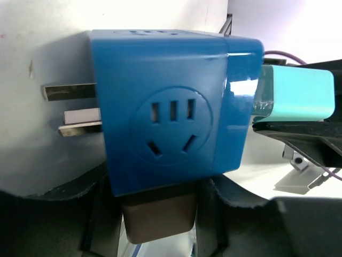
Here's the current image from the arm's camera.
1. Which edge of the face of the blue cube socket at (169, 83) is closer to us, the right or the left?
left
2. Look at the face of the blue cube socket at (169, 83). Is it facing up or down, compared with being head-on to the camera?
down
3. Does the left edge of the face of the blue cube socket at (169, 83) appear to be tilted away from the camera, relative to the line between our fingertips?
no
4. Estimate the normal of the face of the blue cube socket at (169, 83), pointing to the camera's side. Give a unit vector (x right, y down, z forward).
(0.32, 0.42, -0.85)
